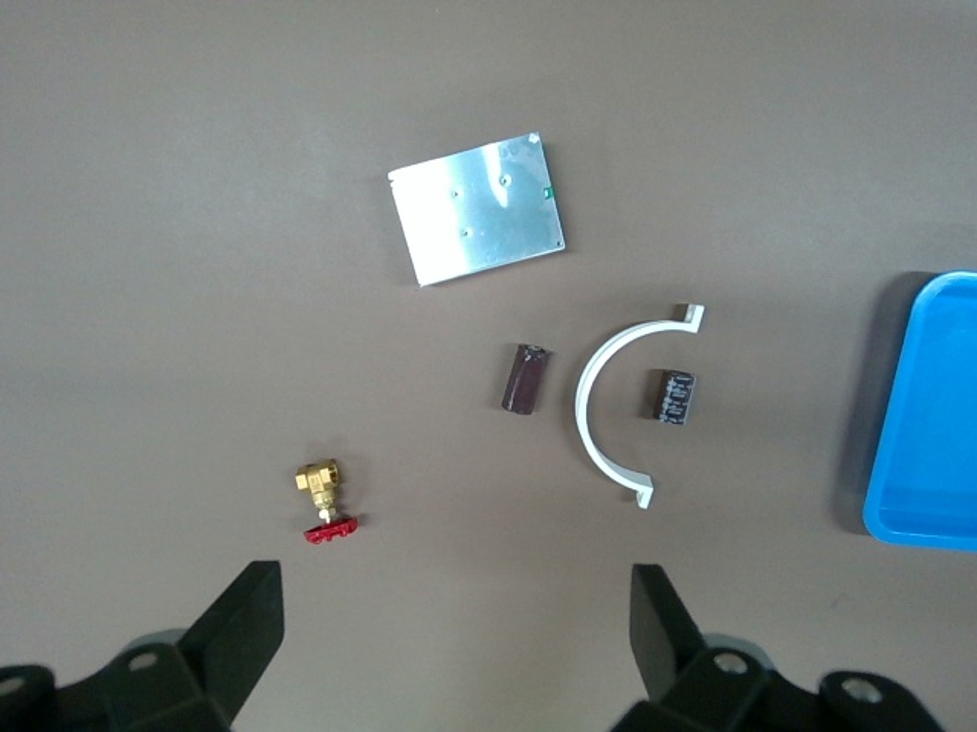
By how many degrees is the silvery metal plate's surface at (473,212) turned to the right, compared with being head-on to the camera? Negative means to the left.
-2

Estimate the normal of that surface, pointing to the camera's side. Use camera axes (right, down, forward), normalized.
x=-0.01, y=0.22, z=-0.98

